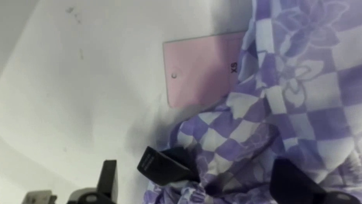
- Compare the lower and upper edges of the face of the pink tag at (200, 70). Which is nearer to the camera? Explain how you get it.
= Normal (right, down, forward): [0.09, 0.29, -0.95]
Result: Upper.
